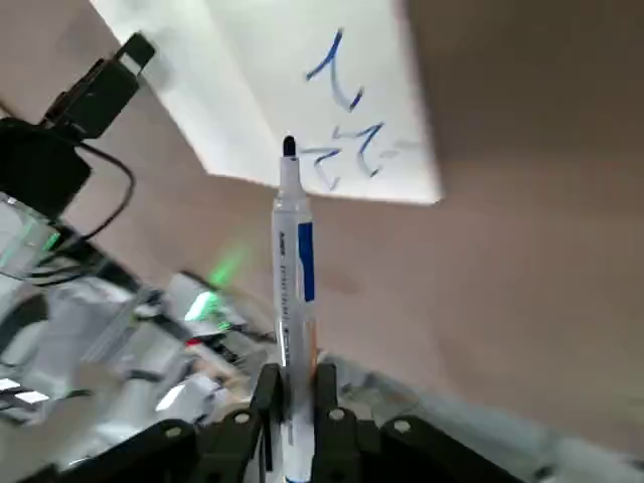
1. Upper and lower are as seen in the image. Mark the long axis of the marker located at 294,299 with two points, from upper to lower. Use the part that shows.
287,136 and 303,482
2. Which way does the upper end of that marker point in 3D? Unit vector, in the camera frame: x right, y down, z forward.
[-0.03, -0.99, -0.14]
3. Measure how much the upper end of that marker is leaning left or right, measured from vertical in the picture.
3° left
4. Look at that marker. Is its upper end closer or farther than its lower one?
Closer
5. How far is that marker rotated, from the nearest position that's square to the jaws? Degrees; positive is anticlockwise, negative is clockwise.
1
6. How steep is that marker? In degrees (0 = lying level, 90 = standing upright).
42°
